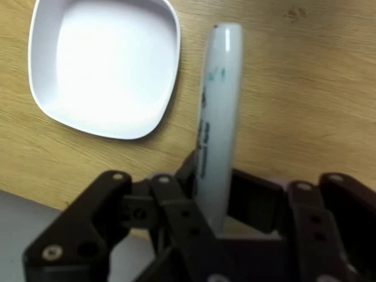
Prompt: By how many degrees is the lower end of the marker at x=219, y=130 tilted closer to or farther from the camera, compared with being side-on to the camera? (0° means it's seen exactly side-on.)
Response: farther by 7 degrees

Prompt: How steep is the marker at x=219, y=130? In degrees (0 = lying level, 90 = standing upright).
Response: 10 degrees

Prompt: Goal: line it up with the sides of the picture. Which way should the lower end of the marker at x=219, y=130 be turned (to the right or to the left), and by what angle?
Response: turn it right by 6 degrees

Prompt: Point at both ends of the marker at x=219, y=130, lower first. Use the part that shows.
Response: x=208, y=234 and x=230, y=23

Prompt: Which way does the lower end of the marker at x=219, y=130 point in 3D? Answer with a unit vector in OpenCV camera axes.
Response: x=-0.09, y=0.98, z=0.16

